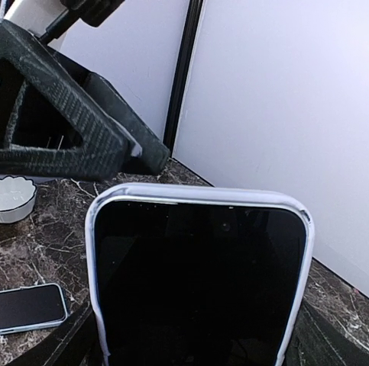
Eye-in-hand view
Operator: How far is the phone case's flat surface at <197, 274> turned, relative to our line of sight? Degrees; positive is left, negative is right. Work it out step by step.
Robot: Normal (right, down, forward): [-0.04, 0.12, -0.99]
Result: 0
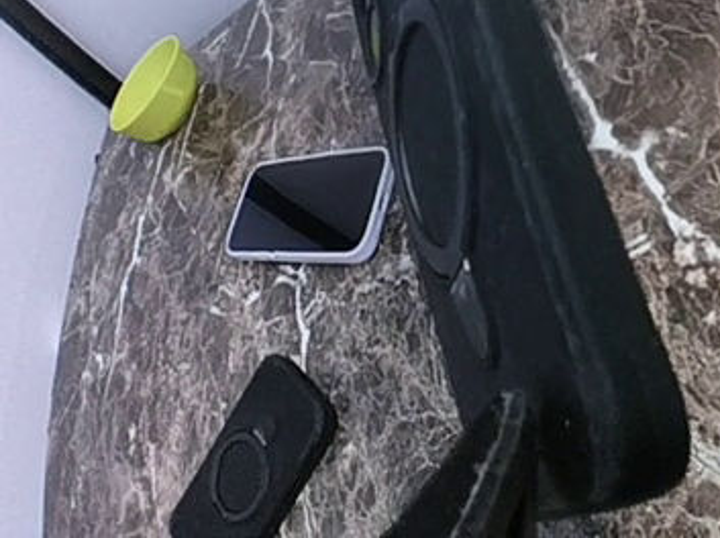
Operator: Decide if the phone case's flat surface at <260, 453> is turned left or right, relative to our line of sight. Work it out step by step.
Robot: Normal (right, down, forward): [-0.67, -0.38, -0.64]
Result: Left
